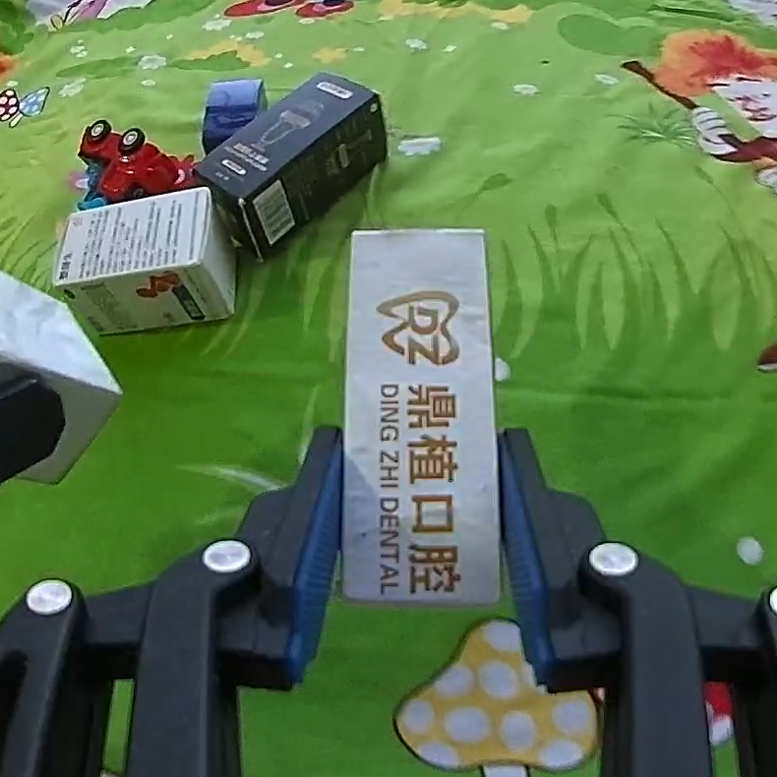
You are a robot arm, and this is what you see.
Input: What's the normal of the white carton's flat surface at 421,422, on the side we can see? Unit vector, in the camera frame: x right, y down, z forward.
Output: [-0.09, -0.29, -0.95]
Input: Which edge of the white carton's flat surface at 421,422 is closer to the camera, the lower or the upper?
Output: the lower edge
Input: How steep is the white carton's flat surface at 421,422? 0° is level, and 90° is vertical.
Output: 7 deg
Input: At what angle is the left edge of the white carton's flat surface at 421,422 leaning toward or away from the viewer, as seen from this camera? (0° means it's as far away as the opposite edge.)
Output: 2 deg away from the viewer
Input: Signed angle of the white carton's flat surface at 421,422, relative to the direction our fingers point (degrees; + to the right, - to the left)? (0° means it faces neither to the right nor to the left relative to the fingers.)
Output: -3
